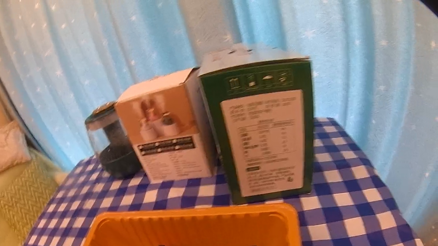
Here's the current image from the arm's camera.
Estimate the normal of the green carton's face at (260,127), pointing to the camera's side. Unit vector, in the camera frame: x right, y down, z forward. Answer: x=-0.01, y=0.41, z=-0.91
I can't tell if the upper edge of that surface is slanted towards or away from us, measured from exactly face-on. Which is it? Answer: Towards us
